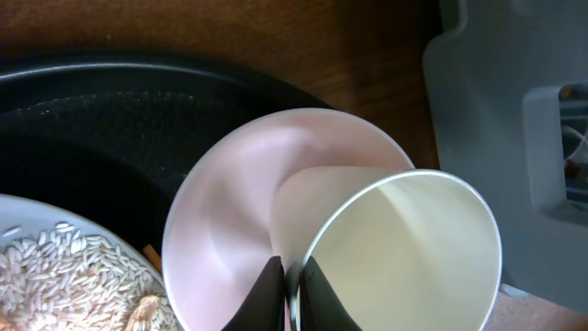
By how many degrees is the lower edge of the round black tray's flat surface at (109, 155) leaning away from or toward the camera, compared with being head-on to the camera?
6 degrees away.

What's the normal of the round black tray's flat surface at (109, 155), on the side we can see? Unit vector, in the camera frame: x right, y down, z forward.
x=0.26, y=0.14, z=-0.95

